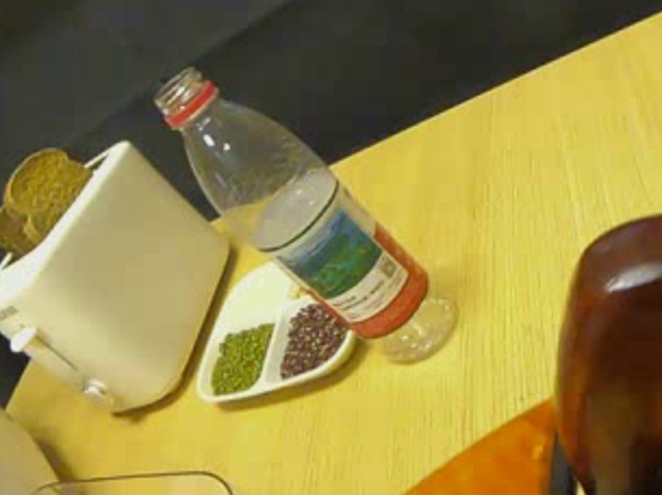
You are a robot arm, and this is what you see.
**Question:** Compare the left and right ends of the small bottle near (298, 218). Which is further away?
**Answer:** Right

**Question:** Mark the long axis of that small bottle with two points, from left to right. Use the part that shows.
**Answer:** (170, 80) and (438, 346)

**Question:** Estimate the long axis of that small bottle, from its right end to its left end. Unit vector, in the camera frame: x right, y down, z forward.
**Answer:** [-0.65, -0.69, -0.33]

